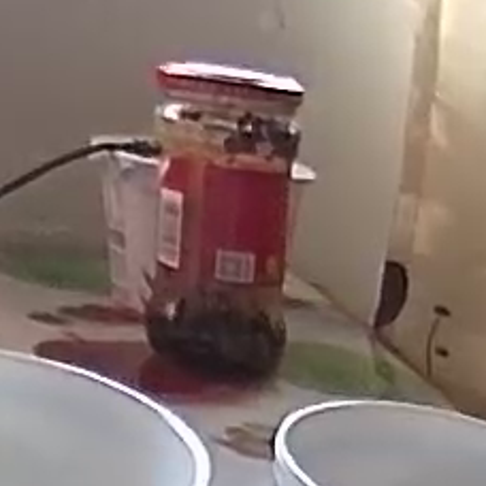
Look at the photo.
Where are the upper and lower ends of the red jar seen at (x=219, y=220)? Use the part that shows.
(x=227, y=64) and (x=206, y=376)

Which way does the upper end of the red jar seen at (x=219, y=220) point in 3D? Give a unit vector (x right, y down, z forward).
(0.12, -0.98, -0.16)

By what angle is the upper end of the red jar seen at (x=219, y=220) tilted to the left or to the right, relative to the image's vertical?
right by 4 deg

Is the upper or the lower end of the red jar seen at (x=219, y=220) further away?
lower

